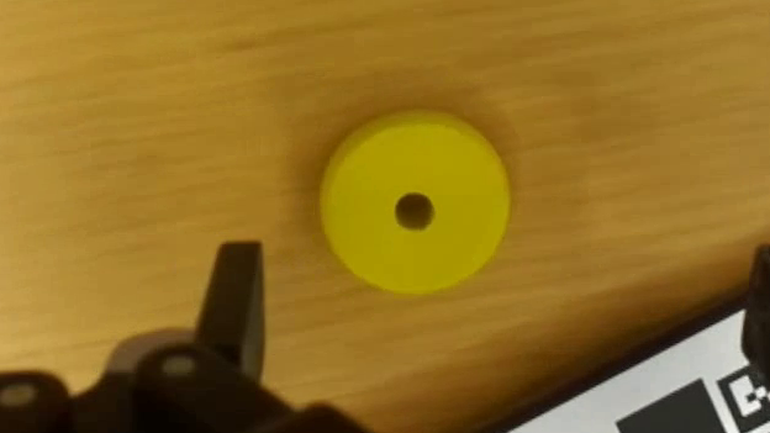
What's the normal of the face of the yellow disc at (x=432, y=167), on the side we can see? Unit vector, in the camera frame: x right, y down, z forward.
[0.07, 0.33, -0.94]
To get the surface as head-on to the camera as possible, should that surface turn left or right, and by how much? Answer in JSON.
{"turn": "left", "degrees": 7}
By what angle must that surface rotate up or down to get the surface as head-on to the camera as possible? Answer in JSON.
{"turn": "up", "degrees": 16}
